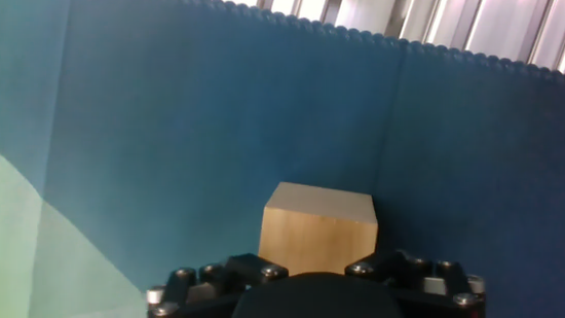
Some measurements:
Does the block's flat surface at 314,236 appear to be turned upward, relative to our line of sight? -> no
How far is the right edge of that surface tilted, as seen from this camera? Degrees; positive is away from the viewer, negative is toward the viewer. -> -6
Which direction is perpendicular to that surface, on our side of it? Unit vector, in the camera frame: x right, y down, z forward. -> [-0.16, 0.16, -0.97]
